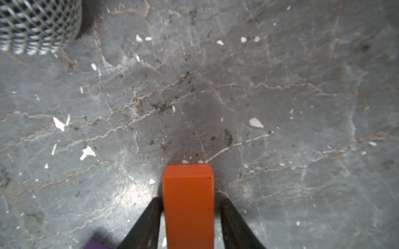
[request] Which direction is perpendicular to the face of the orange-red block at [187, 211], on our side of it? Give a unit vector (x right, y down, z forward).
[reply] (0.03, 0.12, -0.99)
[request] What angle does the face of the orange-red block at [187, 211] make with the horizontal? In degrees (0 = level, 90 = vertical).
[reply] 2°
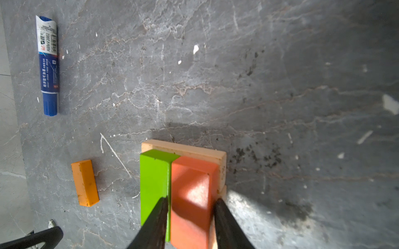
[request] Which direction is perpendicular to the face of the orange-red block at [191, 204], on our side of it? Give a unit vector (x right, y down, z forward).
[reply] (-0.43, 0.11, -0.90)
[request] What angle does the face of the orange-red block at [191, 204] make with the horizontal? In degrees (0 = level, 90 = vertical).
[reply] 1°
